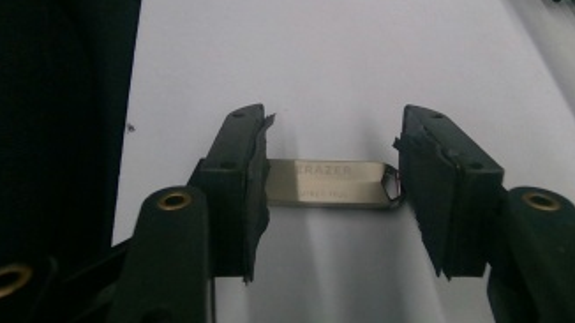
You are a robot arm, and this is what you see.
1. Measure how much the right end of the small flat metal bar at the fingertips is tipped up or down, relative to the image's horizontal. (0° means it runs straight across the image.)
Down by 2°
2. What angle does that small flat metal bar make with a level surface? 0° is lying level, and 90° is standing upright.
2°
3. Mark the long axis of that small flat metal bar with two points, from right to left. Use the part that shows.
(399, 186) and (266, 181)
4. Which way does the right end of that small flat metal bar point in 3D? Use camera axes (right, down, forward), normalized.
[1.00, 0.04, -0.08]
